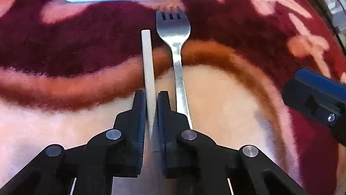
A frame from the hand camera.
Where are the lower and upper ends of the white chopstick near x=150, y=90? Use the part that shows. x=155, y=151 and x=145, y=29
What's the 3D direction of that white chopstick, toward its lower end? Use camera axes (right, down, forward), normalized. [0.12, 0.94, -0.32]
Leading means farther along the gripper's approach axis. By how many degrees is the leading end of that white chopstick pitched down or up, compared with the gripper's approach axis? Up by 40 degrees
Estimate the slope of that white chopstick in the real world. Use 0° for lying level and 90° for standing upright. 2 degrees
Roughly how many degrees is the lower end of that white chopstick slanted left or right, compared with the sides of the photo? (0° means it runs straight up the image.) Right by 4 degrees
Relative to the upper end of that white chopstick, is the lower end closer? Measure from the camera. Yes
